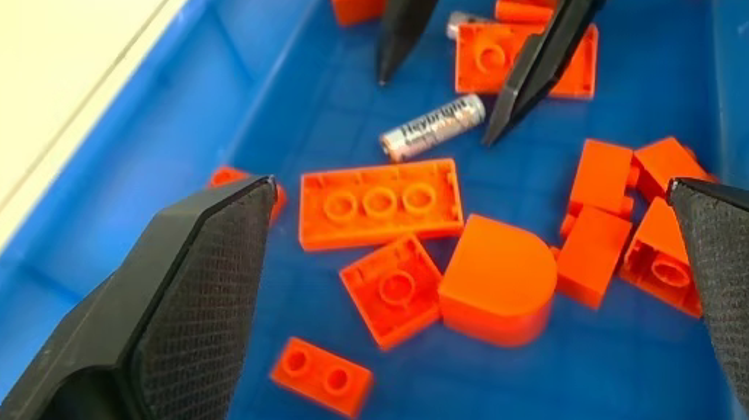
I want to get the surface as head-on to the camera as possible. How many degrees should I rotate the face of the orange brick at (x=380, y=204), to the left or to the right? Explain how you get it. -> Normal (right, down, forward): (-0.17, -0.45, -0.88)
Result: turn it 10 degrees right
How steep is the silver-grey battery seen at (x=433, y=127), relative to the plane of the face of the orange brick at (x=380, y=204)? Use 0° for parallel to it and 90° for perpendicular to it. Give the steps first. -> Ends: right (x=482, y=102); left (x=385, y=153)
Axis, left to right (right, down, forward): (0.87, -0.47, 0.15)
Other normal: (-0.17, -0.45, -0.88)
Result: 4 degrees
